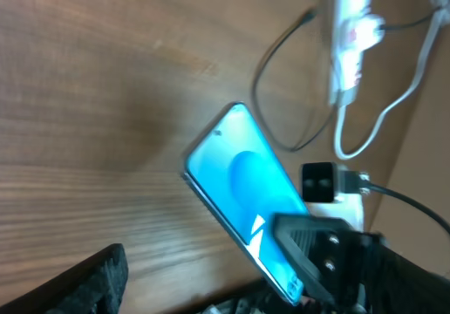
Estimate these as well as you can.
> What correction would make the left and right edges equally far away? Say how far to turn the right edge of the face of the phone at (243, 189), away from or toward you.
turn it 45° toward me
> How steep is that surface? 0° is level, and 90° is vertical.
22°
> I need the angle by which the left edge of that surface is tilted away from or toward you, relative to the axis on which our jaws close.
46° toward
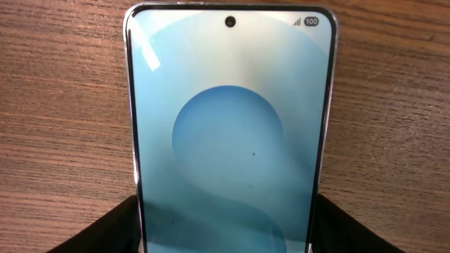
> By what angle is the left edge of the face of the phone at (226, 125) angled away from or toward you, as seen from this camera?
1° toward
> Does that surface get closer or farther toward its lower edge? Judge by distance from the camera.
farther
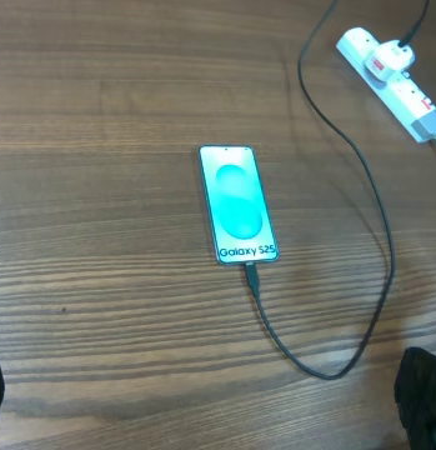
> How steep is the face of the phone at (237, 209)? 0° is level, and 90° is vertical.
2°
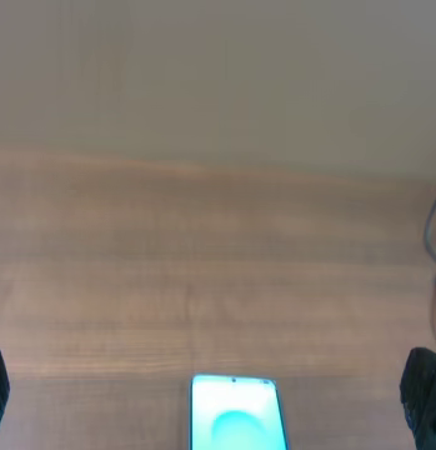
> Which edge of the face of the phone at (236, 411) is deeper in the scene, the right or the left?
right
